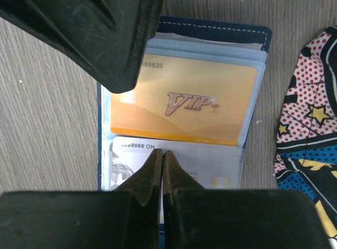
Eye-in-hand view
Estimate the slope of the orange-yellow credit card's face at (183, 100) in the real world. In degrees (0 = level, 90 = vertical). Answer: 5 degrees
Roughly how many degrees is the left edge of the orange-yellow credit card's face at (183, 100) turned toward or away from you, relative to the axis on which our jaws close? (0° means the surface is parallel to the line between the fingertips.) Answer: 1 degree away from me
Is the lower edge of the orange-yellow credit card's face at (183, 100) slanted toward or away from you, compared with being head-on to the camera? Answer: Away from me
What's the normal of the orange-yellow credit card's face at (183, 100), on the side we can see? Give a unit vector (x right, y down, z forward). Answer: [0.00, 0.37, -0.93]
